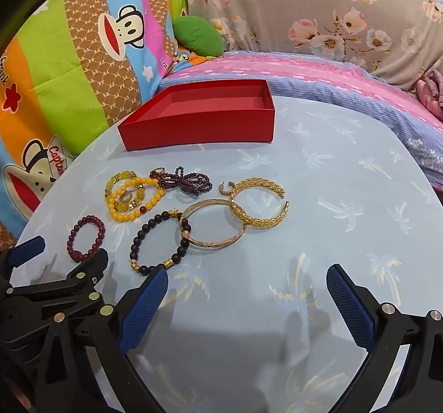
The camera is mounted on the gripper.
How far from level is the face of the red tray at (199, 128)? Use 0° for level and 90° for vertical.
89°
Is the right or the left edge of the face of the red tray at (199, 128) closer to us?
Right
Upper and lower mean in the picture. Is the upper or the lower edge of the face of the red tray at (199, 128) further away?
Lower
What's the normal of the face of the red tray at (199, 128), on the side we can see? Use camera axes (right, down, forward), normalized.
(-0.10, 0.76, -0.64)
